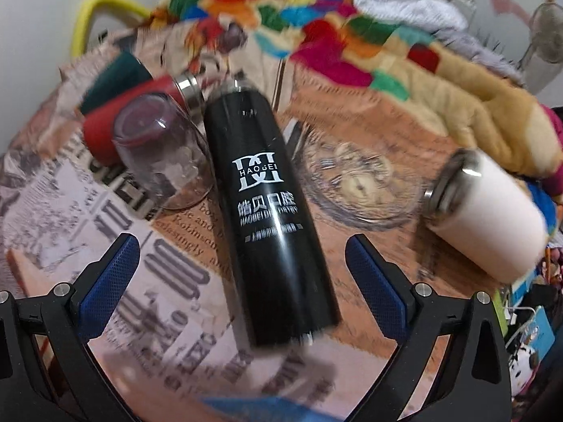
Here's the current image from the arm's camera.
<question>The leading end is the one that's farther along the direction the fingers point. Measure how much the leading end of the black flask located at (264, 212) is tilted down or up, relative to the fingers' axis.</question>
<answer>46 deg up</answer>
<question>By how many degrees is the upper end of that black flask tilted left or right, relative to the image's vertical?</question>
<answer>15 deg left</answer>
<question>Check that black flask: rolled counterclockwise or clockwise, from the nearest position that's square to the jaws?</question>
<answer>counterclockwise</answer>
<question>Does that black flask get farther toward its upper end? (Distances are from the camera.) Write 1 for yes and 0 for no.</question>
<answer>1</answer>
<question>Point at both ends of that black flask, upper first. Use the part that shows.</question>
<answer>(227, 79) and (298, 344)</answer>
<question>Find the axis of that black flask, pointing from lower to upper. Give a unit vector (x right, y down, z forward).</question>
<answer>(-0.27, -0.92, 0.29)</answer>
